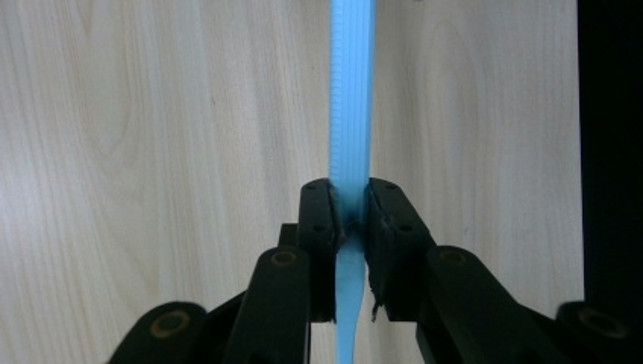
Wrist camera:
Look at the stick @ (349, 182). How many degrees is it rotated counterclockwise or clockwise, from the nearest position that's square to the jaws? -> 2 degrees counterclockwise.
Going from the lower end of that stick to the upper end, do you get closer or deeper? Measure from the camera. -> Closer.
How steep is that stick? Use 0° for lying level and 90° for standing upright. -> 10 degrees.
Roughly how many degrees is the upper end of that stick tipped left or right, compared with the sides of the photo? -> 0 degrees.
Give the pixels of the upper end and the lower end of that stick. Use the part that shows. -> (349, 0) and (350, 363)
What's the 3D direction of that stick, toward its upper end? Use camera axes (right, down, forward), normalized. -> [-0.03, -0.96, -0.28]
